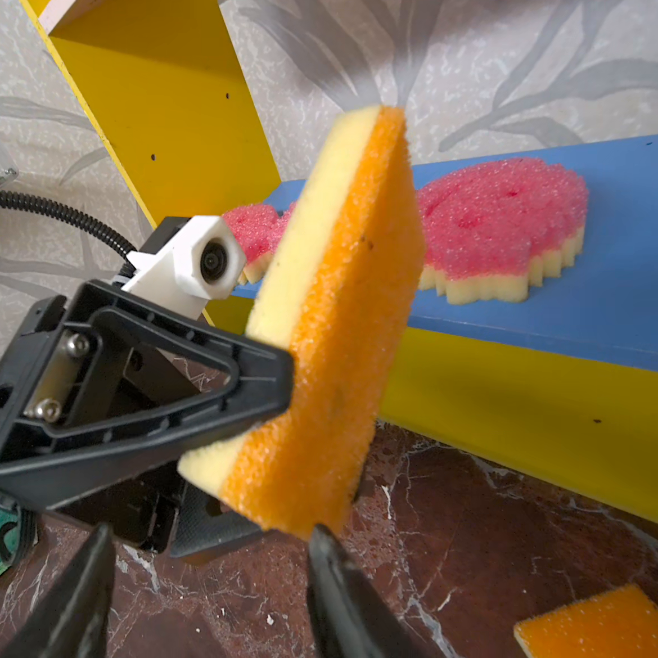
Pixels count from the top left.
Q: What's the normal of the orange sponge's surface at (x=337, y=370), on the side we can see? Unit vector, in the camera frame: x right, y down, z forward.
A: (0.89, 0.15, -0.43)
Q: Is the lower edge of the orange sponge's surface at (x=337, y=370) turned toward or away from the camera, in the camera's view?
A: away from the camera
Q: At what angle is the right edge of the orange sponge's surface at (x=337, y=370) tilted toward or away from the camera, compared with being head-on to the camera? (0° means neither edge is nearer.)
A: away from the camera by 66°
